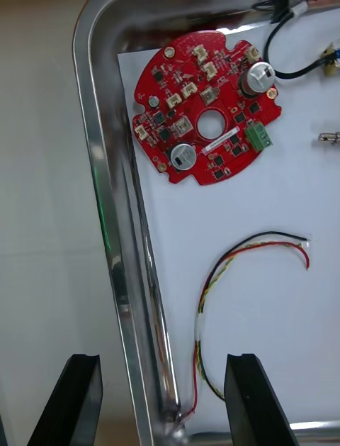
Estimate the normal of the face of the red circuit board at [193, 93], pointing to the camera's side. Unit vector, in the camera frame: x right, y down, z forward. x=0.03, y=0.30, z=-0.95
